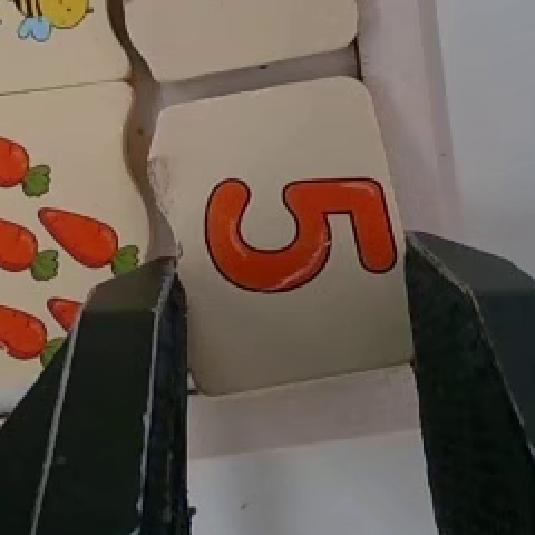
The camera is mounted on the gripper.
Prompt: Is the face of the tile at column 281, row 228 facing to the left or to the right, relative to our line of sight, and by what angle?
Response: 2° right

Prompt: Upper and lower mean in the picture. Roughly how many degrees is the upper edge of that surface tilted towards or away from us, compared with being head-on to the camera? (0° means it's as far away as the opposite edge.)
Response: 7° away

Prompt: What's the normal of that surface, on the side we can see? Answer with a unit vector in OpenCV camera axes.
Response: [0.03, -0.07, -1.00]

